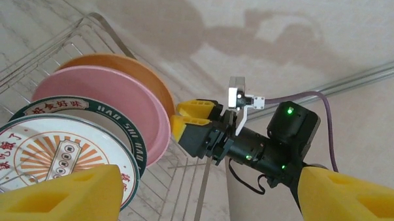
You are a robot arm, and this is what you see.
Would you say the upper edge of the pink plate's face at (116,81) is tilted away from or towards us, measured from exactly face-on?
towards
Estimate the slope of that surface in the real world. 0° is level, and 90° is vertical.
77 degrees
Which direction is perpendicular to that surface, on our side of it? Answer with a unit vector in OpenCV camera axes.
(0.04, 0.61, -0.79)
